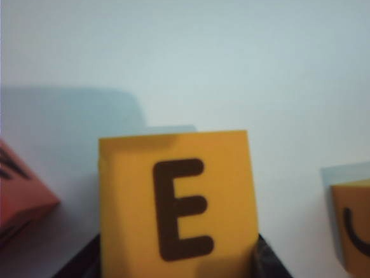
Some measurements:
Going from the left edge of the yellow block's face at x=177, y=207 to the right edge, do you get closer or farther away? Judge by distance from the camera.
farther away
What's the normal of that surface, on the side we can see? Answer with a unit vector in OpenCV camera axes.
x=0.17, y=-0.15, z=-0.97
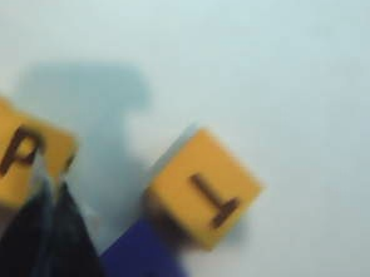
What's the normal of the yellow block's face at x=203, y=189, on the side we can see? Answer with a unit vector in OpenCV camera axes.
x=0.11, y=-0.11, z=-0.99
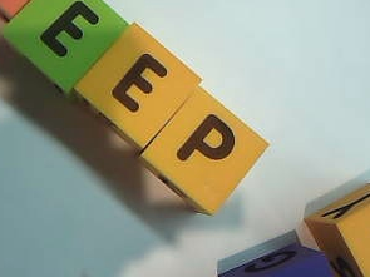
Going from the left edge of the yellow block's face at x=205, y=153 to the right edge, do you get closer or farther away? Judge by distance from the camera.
farther away
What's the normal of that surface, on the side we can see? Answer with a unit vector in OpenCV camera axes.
x=0.14, y=-0.10, z=-0.98
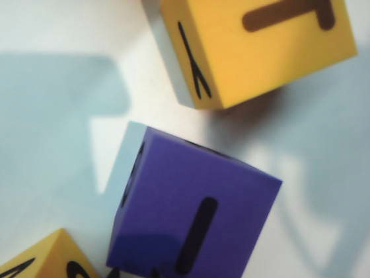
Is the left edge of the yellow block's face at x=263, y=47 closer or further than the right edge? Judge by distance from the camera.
closer
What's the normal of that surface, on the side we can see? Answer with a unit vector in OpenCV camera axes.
x=0.17, y=0.10, z=-0.98
